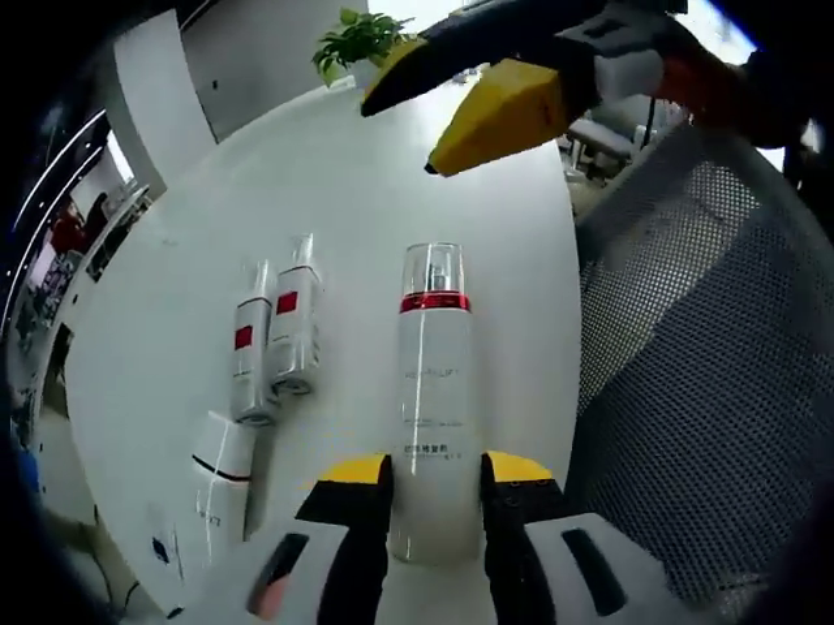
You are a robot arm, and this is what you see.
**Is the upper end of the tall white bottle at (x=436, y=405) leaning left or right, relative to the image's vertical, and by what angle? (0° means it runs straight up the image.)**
1 deg left

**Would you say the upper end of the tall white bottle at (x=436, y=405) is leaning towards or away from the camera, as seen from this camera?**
away

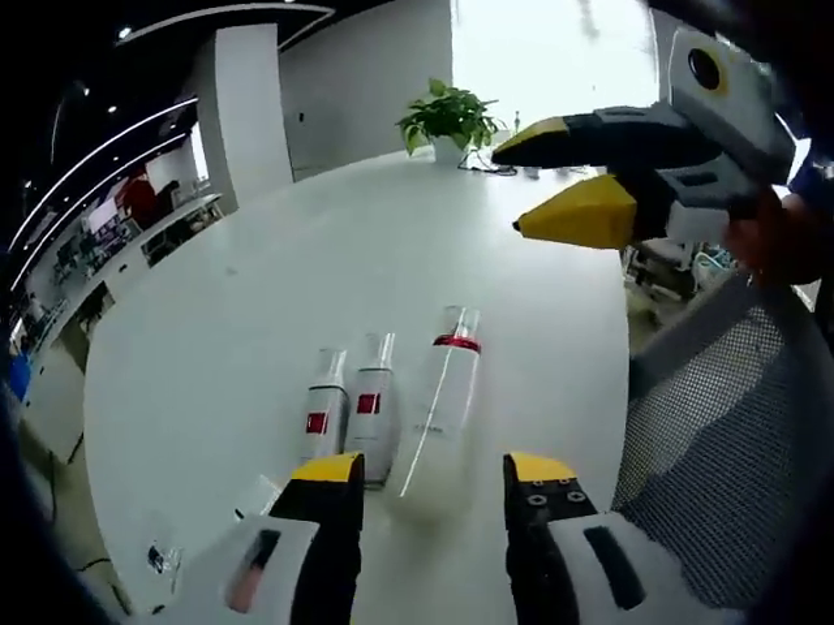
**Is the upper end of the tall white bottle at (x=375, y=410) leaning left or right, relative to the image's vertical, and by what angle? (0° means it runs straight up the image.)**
0 deg

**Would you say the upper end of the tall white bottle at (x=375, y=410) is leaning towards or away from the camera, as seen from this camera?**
away

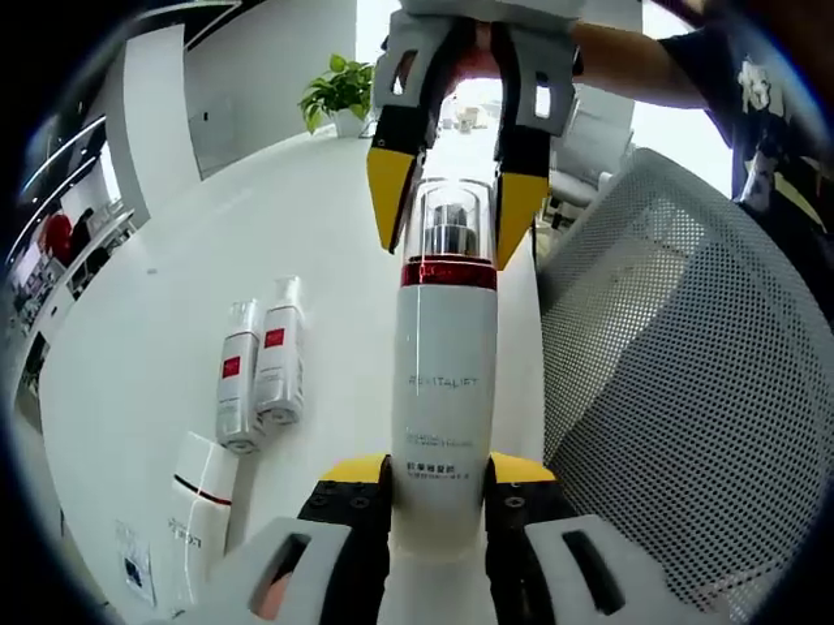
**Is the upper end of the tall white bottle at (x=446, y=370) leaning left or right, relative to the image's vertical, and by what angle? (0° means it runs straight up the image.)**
3 deg right

